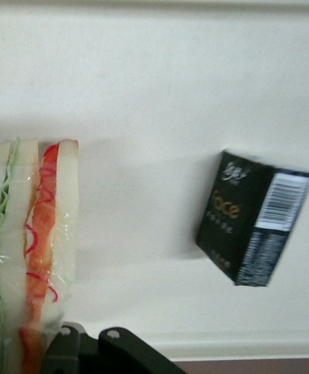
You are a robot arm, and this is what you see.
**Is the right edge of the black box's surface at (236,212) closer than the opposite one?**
yes

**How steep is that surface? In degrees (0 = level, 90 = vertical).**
85 degrees

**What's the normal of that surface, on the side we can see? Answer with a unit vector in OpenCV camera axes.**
[-0.89, -0.11, -0.44]

